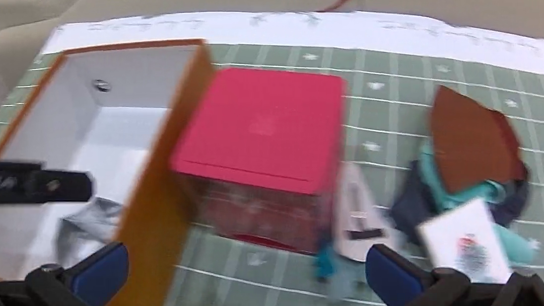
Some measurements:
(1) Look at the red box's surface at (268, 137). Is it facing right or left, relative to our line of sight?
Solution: left
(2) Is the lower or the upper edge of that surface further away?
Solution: upper
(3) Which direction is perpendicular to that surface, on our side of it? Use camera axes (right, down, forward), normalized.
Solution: x=-0.14, y=-0.58, z=-0.80
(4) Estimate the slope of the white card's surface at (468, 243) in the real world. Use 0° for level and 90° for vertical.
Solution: 17 deg
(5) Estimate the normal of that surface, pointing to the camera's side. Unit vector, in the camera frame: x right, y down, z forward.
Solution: x=-0.10, y=-0.33, z=-0.94
